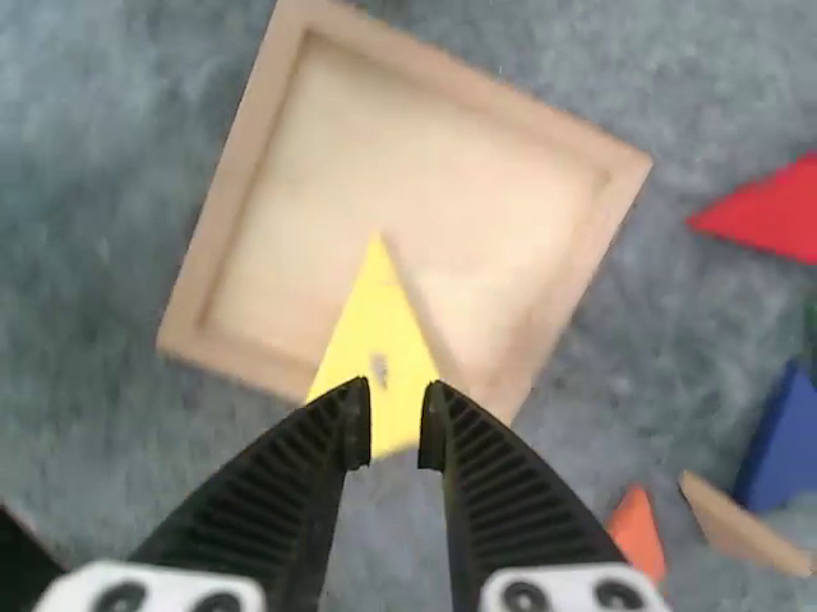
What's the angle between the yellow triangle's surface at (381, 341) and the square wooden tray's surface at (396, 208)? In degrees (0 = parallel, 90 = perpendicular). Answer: 5 deg.
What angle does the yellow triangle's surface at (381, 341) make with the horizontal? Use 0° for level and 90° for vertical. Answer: 4 deg.
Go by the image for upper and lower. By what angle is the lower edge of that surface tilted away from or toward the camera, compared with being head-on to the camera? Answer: Away by 15 deg.
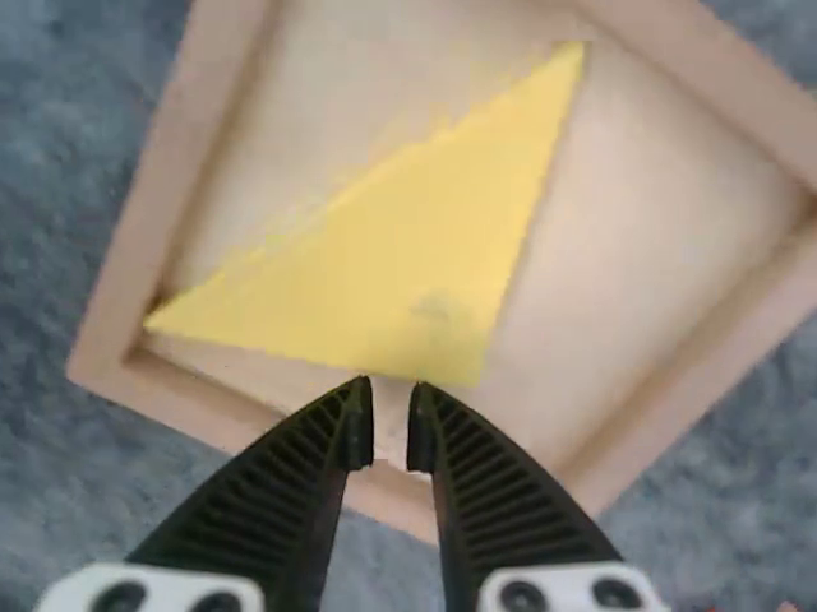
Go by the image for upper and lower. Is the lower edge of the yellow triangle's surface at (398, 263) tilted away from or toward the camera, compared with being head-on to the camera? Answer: Away.
